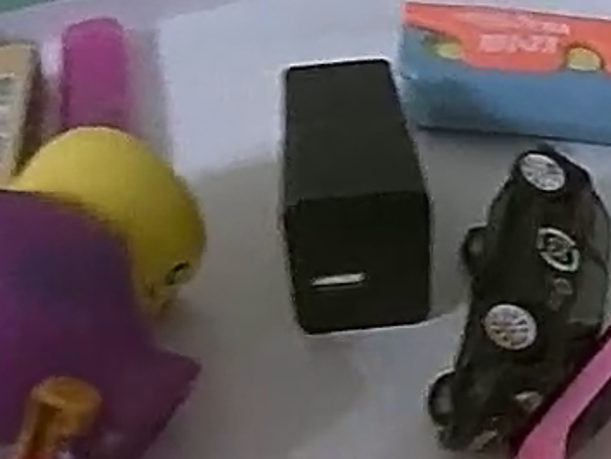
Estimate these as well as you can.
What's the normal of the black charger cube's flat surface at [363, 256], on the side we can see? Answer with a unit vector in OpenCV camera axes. [0.05, 0.68, -0.73]
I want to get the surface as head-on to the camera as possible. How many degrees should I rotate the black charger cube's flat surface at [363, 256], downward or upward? turn it up by 44 degrees
